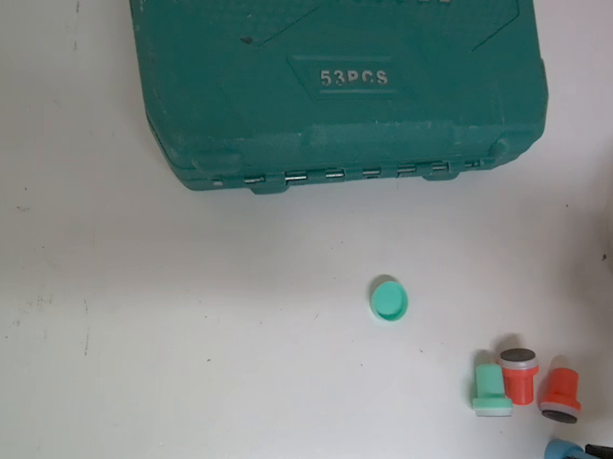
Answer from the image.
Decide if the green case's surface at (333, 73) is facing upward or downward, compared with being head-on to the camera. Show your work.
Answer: Normal (right, down, forward): (0.17, -0.26, -0.95)
Result: Up.
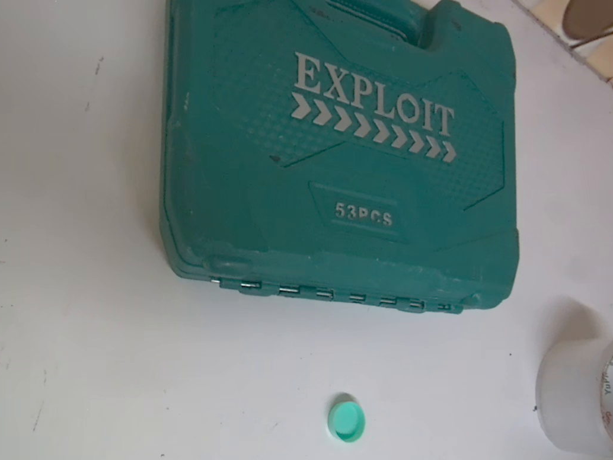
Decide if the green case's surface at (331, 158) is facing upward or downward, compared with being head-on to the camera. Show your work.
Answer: Normal (right, down, forward): (0.47, -0.31, -0.83)
Result: Up.
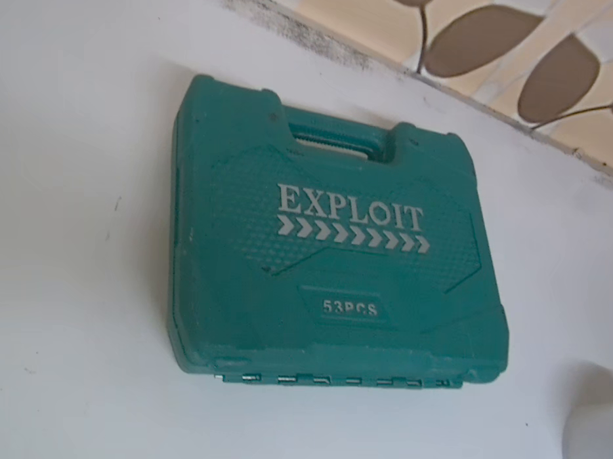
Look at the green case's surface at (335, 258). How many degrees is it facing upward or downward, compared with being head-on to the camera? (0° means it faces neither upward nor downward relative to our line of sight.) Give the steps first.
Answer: Normal (right, down, forward): (0.44, -0.43, -0.79)
Result: Up by 25°.
